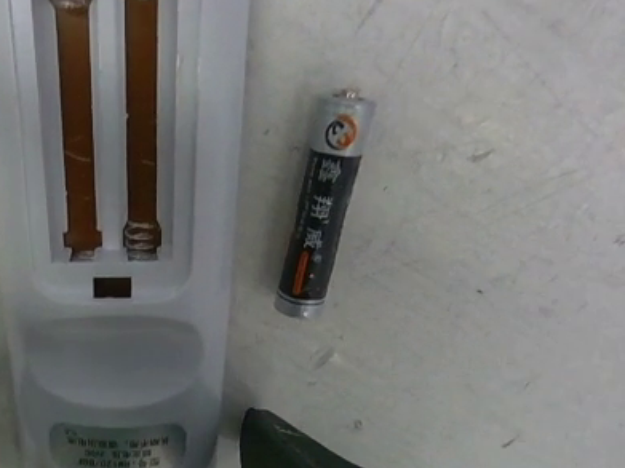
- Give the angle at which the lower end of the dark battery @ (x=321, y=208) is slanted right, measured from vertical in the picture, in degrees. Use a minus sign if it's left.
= -13
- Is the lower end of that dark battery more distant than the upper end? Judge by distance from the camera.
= Yep.
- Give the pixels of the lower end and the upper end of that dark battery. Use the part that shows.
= (x=296, y=318) and (x=348, y=89)
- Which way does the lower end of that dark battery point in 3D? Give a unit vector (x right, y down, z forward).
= x=-0.19, y=0.96, z=0.23
